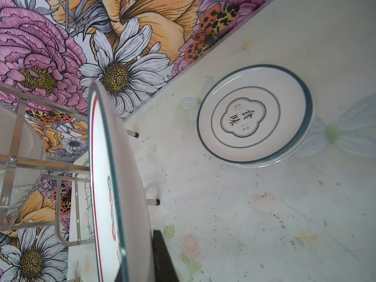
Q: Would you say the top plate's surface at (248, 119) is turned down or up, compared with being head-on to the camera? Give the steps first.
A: Normal (right, down, forward): (-0.48, -0.24, -0.85)
Result: Up.
